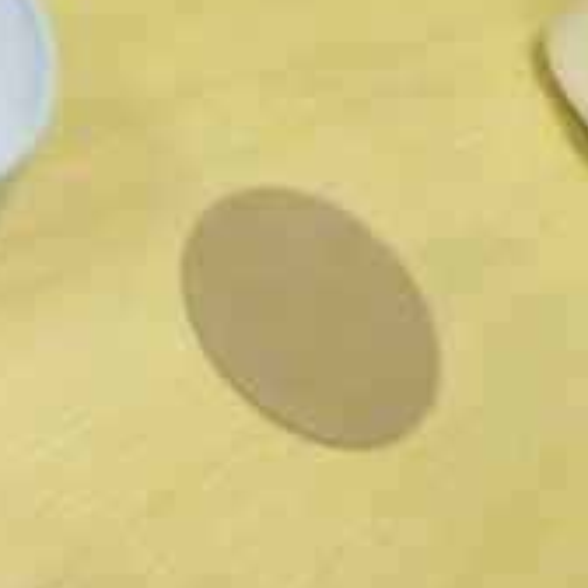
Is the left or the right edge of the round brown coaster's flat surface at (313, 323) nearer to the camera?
The left edge
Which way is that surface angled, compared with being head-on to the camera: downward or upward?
Upward
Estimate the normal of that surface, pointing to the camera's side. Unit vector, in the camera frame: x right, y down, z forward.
(0.52, -0.48, -0.71)
